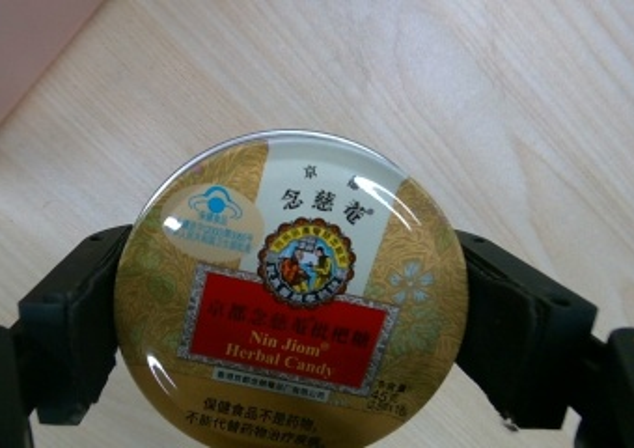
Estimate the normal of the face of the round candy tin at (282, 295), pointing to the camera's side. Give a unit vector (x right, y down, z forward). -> x=0.16, y=0.20, z=-0.97
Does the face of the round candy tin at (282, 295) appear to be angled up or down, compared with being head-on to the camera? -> Down.
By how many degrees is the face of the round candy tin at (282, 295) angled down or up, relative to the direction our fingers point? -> Up by 6°.
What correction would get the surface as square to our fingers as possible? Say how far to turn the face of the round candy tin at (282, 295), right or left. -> Turn it right by 1°.
